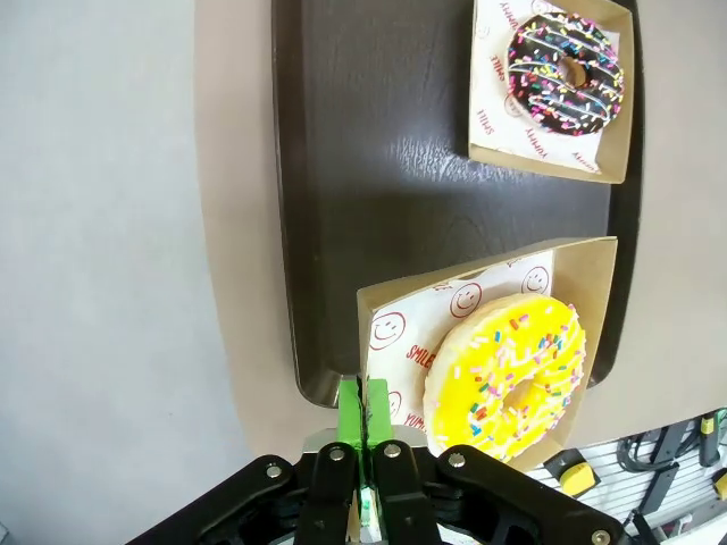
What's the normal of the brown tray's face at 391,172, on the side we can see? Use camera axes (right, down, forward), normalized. (-0.01, 0.30, -0.95)
